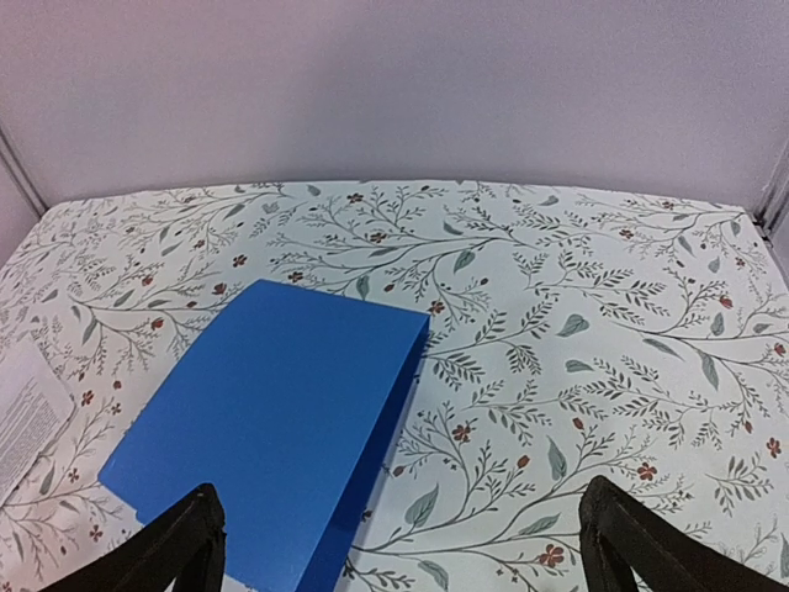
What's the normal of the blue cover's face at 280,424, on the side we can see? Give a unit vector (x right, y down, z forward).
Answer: (-0.08, -0.77, -0.63)
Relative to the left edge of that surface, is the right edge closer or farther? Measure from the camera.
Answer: closer
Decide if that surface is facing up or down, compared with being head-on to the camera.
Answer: up
